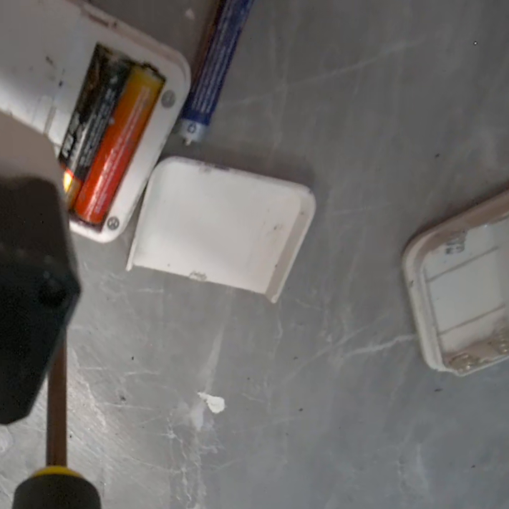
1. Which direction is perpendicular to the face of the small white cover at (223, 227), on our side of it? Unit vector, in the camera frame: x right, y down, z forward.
x=0.28, y=0.26, z=-0.93
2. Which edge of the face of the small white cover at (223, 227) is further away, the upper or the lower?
The lower edge.
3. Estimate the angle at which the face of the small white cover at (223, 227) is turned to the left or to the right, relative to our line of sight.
14 degrees to the right.
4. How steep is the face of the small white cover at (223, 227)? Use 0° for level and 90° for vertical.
1 degree.
